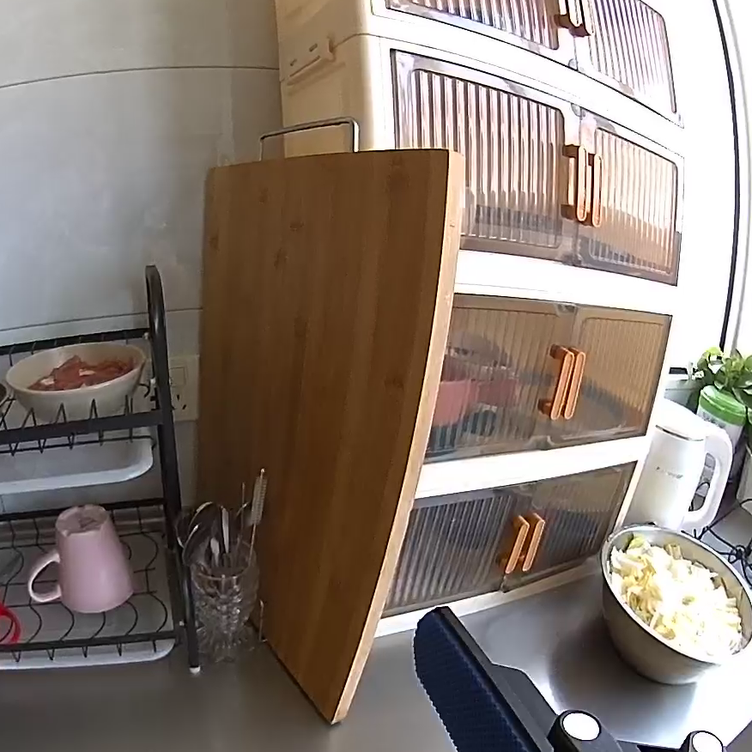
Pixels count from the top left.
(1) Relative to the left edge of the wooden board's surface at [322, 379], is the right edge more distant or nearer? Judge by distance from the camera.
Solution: Nearer.
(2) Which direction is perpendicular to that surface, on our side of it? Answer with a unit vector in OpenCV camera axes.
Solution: [-0.75, 0.06, -0.66]
